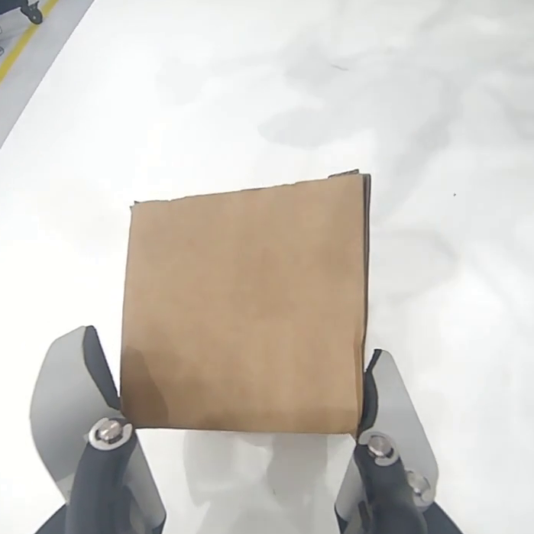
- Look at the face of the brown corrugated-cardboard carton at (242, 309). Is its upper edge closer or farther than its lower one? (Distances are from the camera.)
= Farther
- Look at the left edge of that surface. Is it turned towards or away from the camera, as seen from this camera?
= Away from the camera
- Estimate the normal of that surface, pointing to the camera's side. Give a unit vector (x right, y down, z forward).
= x=-0.13, y=-0.44, z=-0.89
